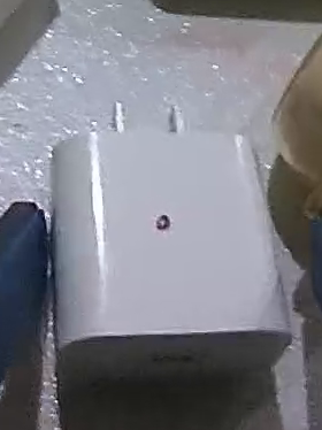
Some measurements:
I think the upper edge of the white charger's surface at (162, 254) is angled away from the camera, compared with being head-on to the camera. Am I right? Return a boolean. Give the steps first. Normal (right, down, forward): x=0.11, y=-0.54, z=-0.83
Result: True
